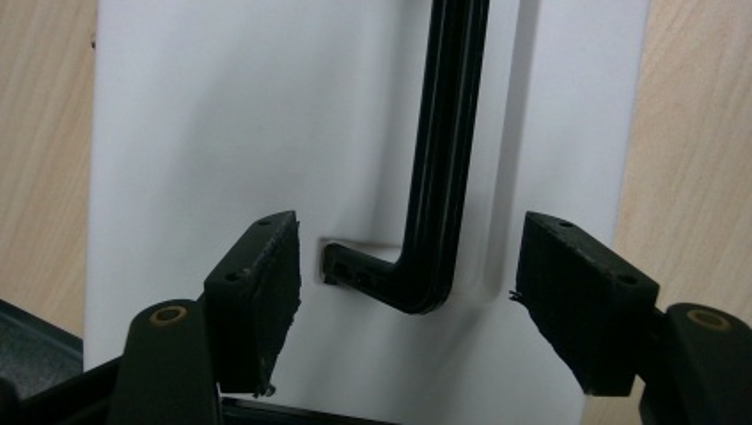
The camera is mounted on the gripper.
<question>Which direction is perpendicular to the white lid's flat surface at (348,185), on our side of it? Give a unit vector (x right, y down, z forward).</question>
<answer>(-0.03, 0.08, -1.00)</answer>
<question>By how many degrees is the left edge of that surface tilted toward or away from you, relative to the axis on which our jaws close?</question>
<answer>away from me by 2 degrees</answer>
